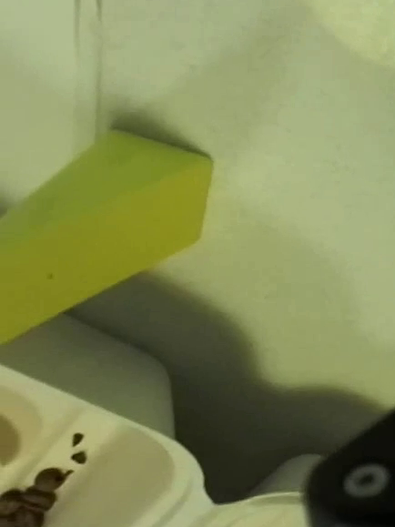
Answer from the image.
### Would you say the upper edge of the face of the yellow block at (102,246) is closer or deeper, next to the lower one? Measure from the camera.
closer

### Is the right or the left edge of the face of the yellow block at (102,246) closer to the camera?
the left edge

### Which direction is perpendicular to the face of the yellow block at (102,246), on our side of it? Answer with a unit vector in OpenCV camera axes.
x=0.73, y=0.47, z=-0.50

